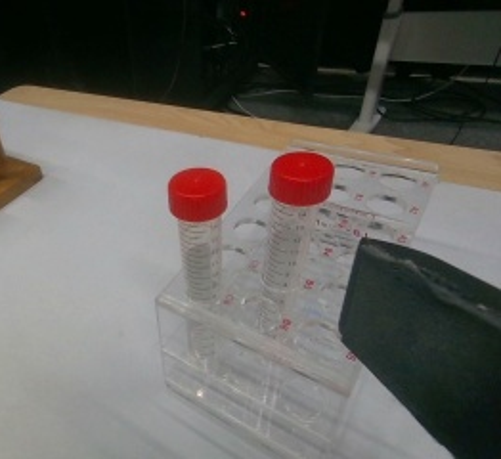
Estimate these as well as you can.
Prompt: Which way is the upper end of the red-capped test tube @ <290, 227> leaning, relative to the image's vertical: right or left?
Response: right

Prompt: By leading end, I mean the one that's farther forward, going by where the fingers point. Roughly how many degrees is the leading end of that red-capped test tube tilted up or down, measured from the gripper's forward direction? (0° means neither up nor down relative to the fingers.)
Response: down by 66 degrees

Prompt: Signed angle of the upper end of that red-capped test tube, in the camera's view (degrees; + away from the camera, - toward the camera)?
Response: -43

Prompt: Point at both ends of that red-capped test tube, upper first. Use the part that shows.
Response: <304, 151> and <276, 301>

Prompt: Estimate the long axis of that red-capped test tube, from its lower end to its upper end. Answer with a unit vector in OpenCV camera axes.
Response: (0.07, -0.73, -0.68)

